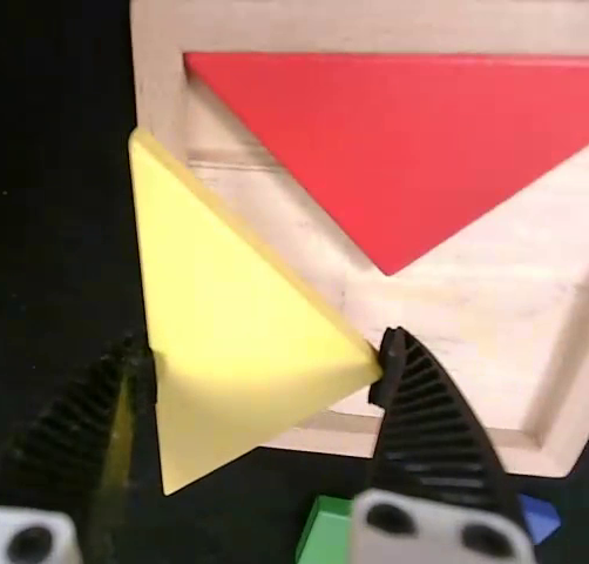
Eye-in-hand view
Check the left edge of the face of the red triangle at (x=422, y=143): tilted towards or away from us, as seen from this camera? Towards us.
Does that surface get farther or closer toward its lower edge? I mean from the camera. Farther.
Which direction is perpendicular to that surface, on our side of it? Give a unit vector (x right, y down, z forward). (0.07, 0.53, -0.85)
